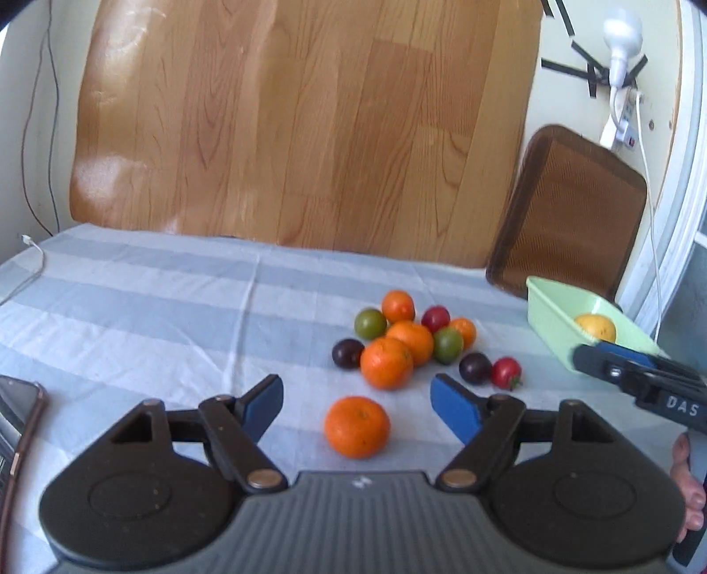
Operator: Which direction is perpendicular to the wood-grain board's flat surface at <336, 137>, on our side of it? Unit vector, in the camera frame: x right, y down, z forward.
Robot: x=0.07, y=0.45, z=-0.89
